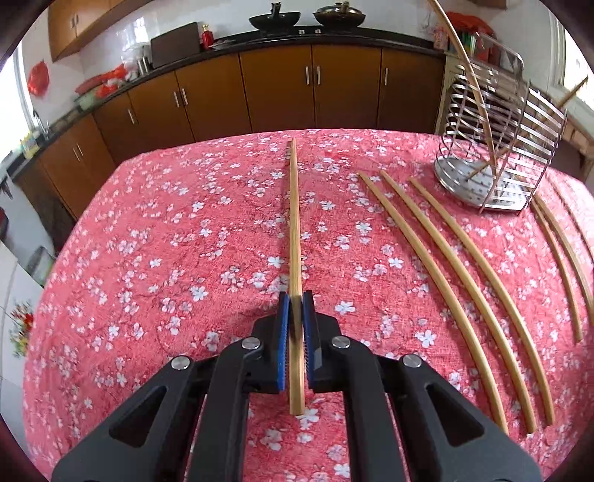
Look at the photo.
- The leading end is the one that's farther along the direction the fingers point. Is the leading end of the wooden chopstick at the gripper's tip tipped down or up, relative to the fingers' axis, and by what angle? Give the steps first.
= Ends: upper [293, 138]; lower [297, 415]
Axis, lower to upper (right, down, forward): [-0.02, -0.78, 0.63]
Fingers: [-0.01, -0.26, 0.96]
Result: up by 36 deg
